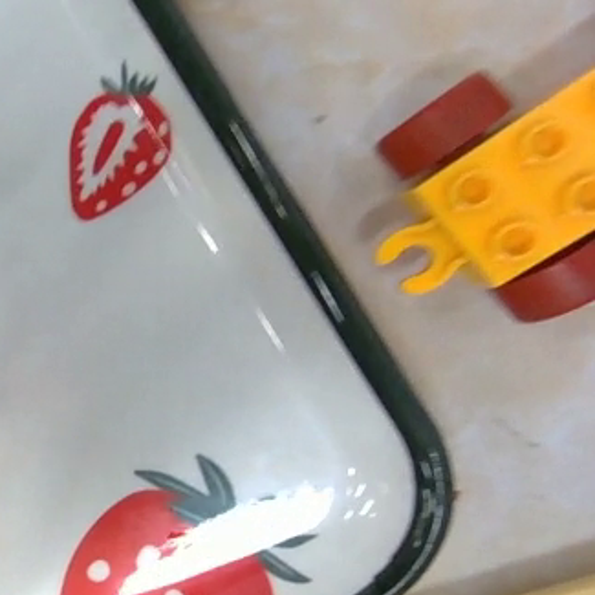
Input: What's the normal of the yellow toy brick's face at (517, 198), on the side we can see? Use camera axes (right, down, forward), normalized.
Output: [0.10, 0.21, -0.97]
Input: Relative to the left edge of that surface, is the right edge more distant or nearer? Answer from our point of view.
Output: more distant
